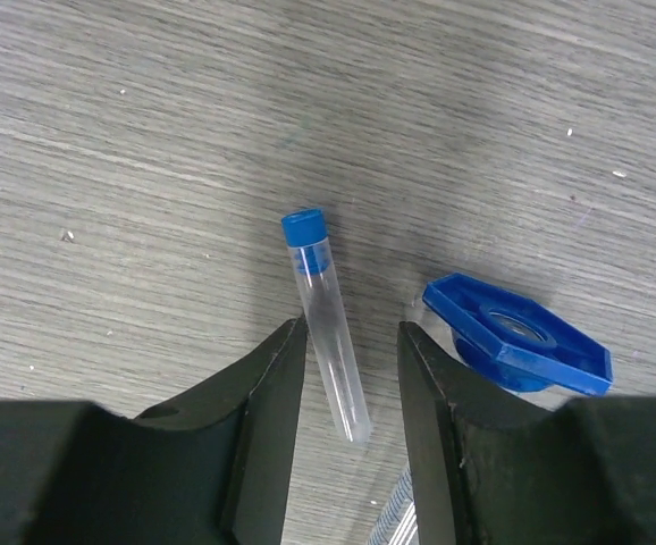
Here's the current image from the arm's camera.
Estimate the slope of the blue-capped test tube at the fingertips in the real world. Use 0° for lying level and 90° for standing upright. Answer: 5 degrees
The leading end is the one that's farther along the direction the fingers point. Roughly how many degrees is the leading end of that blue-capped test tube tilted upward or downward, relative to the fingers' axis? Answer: upward by 61 degrees
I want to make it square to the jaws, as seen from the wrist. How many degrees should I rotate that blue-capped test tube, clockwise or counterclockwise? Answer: turn it clockwise by 12 degrees
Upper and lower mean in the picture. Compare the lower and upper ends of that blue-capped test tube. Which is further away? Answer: the lower end
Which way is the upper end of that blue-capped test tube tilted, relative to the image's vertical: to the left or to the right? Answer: to the left
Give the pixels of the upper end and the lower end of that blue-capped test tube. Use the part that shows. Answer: (301, 211) and (356, 444)
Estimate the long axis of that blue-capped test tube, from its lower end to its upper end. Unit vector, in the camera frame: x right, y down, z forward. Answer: [-0.21, -0.92, -0.33]
